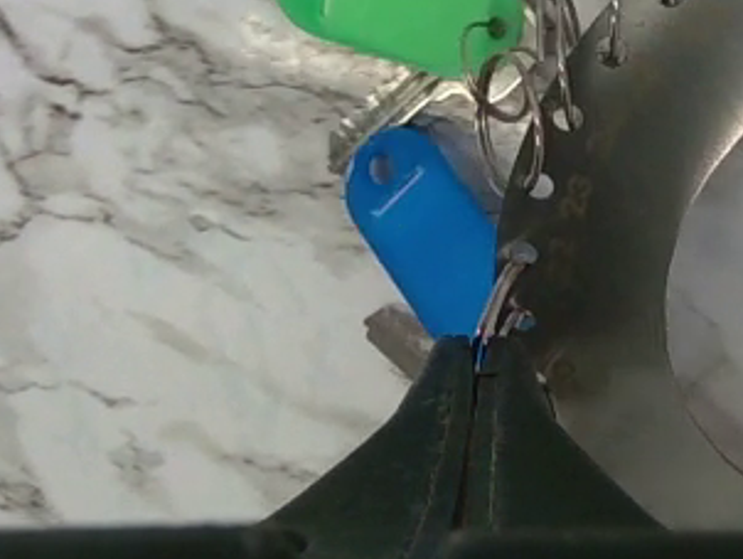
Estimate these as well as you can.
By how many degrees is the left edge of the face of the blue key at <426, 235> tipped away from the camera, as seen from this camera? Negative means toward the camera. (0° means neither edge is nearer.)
23
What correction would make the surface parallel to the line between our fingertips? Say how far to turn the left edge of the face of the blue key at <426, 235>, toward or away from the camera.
turn it 17 degrees toward the camera
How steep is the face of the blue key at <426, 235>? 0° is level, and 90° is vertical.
22 degrees
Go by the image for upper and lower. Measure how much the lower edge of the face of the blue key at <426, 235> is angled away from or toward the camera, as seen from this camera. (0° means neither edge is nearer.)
0 degrees
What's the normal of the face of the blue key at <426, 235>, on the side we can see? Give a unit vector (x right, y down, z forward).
x=-0.44, y=0.04, z=-0.90
